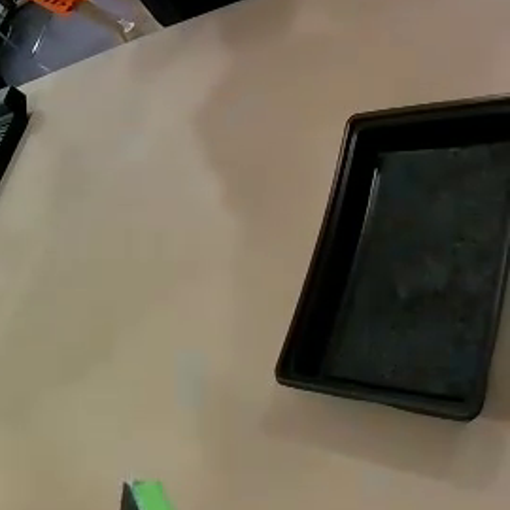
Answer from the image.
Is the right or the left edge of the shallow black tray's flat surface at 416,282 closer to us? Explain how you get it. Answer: Normal (right, down, forward): x=-0.60, y=-0.49, z=-0.63
Result: the right edge
